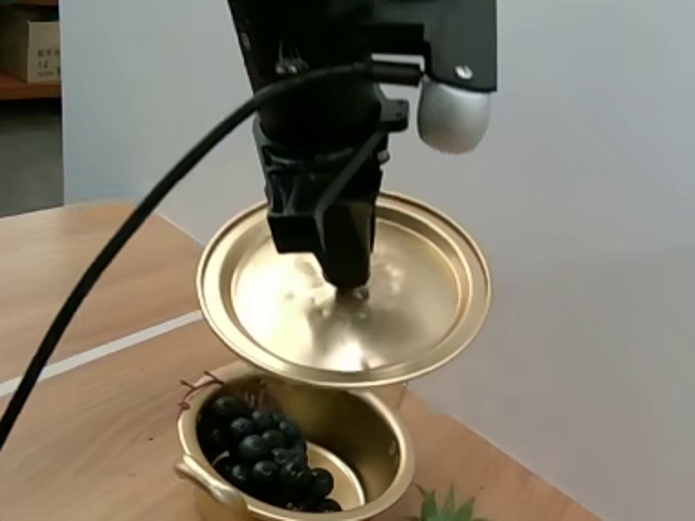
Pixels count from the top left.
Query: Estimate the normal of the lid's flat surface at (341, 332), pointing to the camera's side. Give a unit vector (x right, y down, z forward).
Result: (0.10, -0.67, -0.74)
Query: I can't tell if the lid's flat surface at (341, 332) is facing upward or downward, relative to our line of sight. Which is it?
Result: Up.
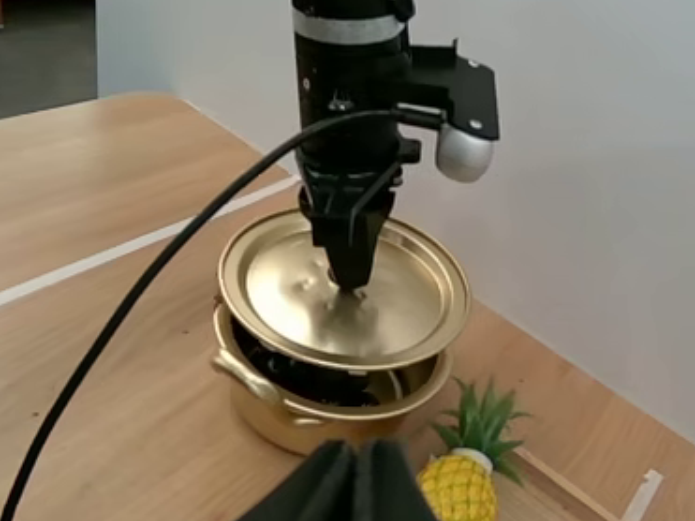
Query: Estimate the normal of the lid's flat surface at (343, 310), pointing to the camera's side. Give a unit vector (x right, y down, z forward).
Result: (0.22, -0.75, -0.62)
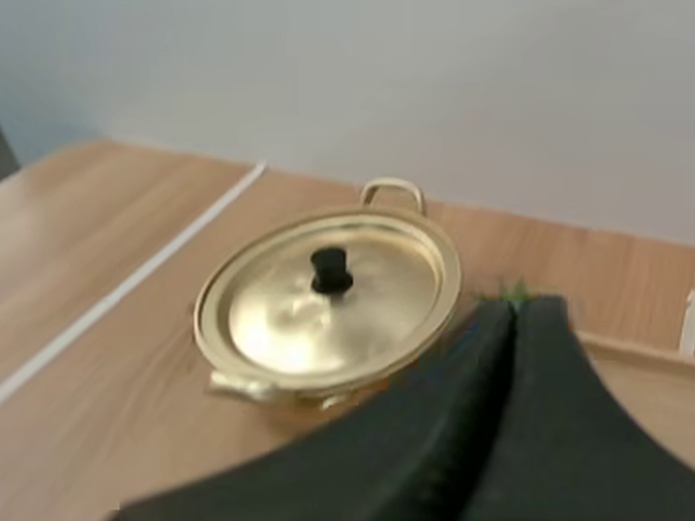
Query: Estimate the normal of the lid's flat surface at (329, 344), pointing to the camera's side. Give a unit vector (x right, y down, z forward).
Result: (-0.16, -0.76, -0.63)
